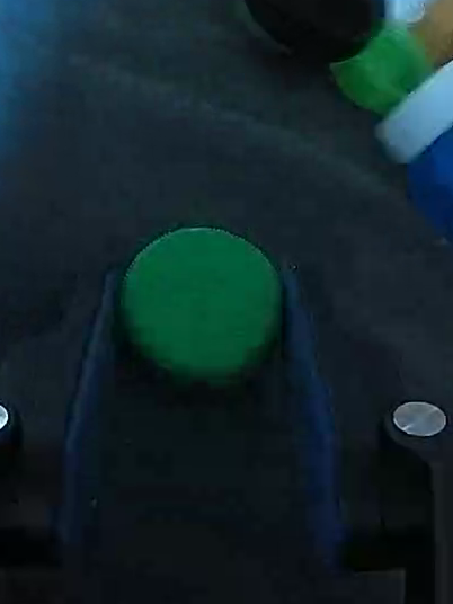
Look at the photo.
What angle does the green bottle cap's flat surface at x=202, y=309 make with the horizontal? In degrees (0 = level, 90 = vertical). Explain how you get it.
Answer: Normal (right, down, forward): (0.08, -0.32, -0.95)
Up: (0.35, -0.40, -0.85)
Result: 18 deg
